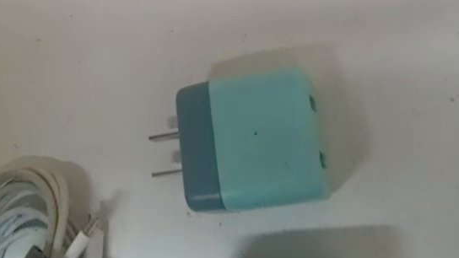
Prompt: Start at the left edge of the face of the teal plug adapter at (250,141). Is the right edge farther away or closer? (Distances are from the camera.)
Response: Closer.

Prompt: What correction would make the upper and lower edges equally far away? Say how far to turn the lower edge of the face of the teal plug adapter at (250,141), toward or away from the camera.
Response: Turn it 7 deg away from the camera.

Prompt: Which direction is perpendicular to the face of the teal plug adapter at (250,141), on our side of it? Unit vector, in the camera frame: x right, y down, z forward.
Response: (-0.19, -0.14, -0.97)

